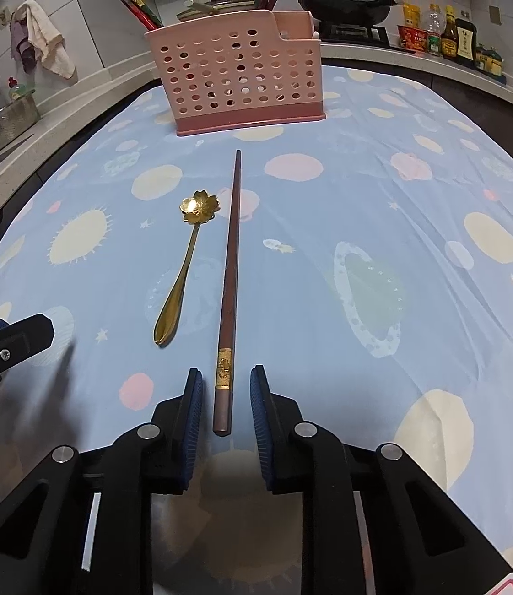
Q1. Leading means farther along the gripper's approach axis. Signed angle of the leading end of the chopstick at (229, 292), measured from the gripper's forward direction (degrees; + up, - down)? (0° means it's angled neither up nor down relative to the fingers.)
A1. 42

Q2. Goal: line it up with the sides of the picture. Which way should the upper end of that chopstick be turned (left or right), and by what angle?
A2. turn it 4° left

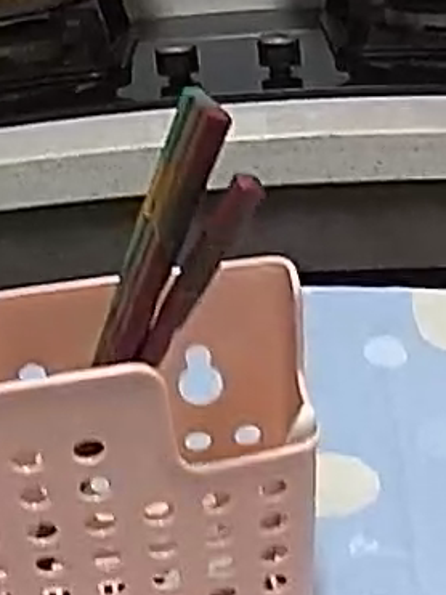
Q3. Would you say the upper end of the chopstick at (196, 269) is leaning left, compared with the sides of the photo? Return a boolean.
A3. false

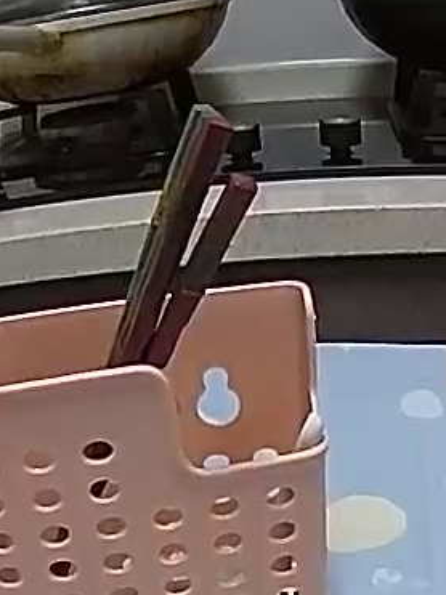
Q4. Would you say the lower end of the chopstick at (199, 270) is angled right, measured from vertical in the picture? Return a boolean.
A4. false

